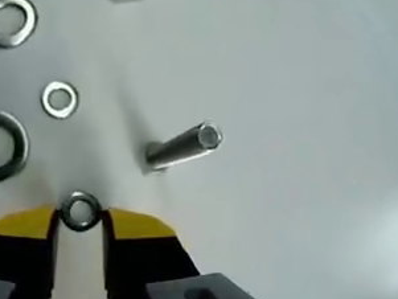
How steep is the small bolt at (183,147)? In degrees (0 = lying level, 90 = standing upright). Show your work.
Ends: left (145,162); right (221,132)
Axis, right to left (right, down, forward): (-0.46, 0.15, 0.87)
Up: (0.44, -0.15, -0.89)
Result: 88 degrees
